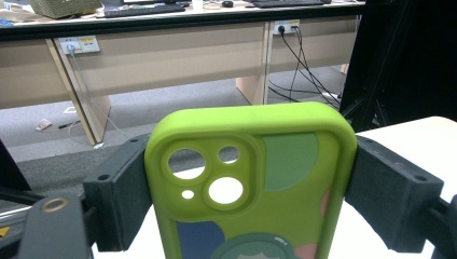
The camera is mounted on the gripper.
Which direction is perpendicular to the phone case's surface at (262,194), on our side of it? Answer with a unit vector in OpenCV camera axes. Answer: x=0.08, y=0.41, z=-0.91
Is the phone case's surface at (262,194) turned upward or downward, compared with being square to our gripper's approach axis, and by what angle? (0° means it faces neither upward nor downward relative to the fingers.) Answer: Down by 7 deg
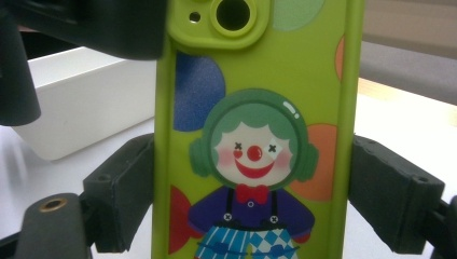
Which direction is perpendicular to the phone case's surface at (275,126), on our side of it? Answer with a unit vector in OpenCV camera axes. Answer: x=-0.02, y=0.10, z=-0.99
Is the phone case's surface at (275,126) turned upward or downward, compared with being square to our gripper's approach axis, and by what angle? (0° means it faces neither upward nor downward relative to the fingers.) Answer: Up by 12 deg
